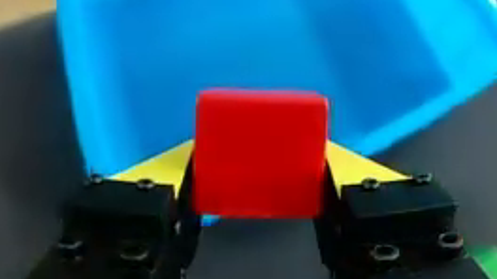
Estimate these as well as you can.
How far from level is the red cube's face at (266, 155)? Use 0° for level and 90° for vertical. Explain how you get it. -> Normal (right, down, forward): (-0.01, 0.26, -0.97)
Up: (0.02, -0.19, -0.98)
Result: 26°
